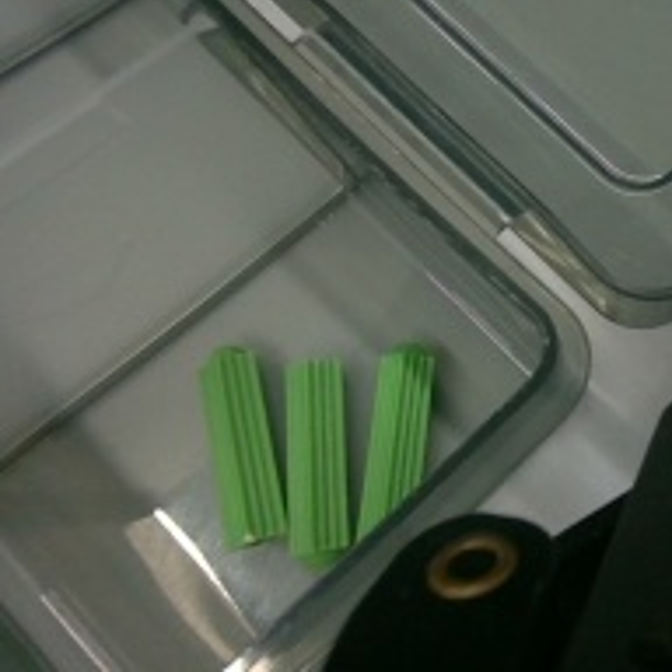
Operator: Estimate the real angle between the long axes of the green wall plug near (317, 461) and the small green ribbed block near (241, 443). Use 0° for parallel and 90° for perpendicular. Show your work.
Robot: Ends: lower (318, 566); upper (315, 361)
Axis, upper to lower (right, down, forward): x=0.04, y=0.98, z=-0.22
Other ends: upper (224, 347); lower (259, 541)
Other axis, lower to upper: x=-0.20, y=-0.92, z=0.32
Result: 11 degrees
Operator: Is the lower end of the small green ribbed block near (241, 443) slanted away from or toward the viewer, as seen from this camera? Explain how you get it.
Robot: Ends: lower (259, 541); upper (224, 347)
Axis, upper to lower (right, down, forward): x=0.20, y=0.92, z=-0.32
Result: Toward
